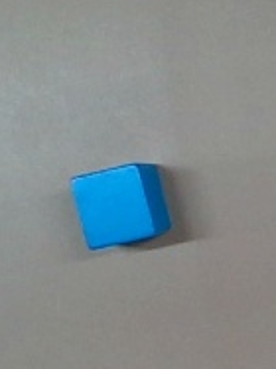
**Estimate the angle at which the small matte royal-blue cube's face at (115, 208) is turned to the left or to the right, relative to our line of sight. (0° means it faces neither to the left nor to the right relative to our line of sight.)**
to the left by 17 deg

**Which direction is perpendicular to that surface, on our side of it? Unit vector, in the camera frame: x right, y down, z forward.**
[-0.27, 0.02, -0.96]

